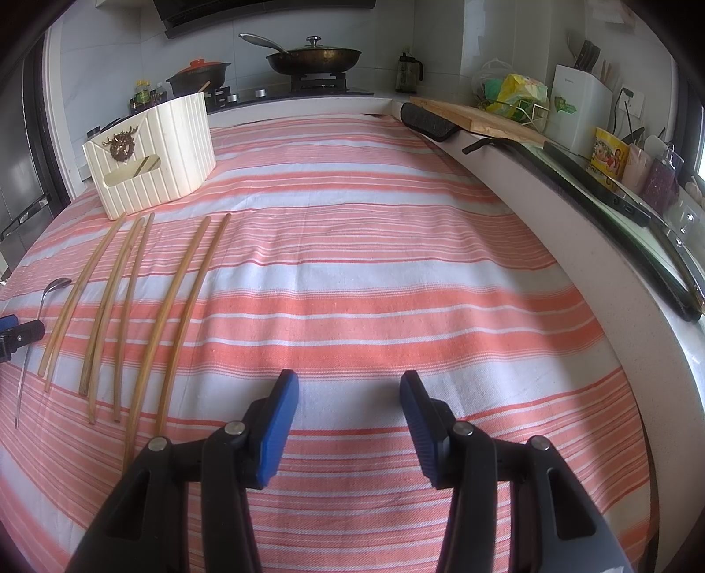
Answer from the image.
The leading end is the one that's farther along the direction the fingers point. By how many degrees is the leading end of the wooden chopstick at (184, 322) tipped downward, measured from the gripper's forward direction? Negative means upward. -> -35
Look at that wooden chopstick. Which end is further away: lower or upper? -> The upper end
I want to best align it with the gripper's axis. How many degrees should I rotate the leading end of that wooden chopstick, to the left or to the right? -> Turn it 6 deg to the right
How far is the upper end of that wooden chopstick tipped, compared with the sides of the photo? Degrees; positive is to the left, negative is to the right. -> -17
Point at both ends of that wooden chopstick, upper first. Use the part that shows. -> (228, 213) and (159, 435)
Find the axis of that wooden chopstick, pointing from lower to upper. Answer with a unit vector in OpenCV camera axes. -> x=-0.10, y=-0.71, z=0.69
